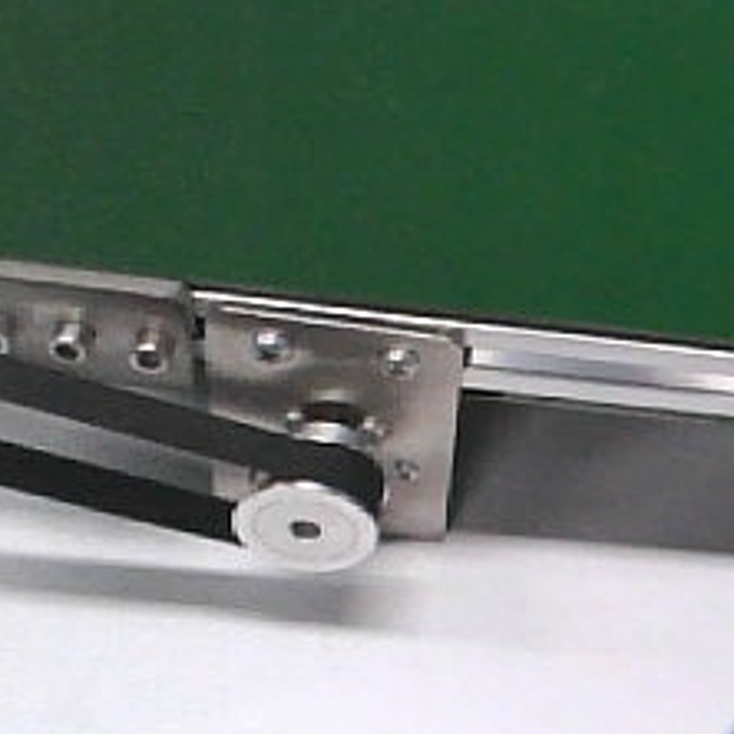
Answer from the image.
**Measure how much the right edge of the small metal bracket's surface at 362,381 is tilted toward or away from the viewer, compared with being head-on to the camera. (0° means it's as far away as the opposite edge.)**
Toward by 13 degrees.

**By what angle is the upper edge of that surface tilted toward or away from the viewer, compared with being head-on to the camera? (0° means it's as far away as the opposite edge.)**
Toward by 46 degrees.

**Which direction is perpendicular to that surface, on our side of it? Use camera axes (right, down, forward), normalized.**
(-0.15, 0.71, -0.69)

